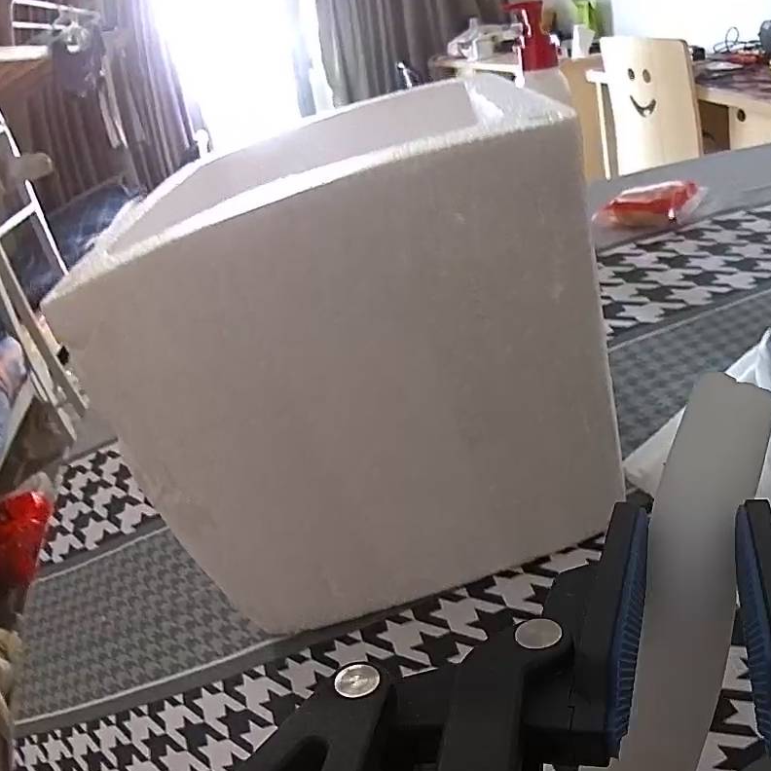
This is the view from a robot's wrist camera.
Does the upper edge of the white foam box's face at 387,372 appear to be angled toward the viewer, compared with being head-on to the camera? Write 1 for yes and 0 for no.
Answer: 1
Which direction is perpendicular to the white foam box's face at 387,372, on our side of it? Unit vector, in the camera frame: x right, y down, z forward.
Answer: [0.05, 0.53, -0.85]
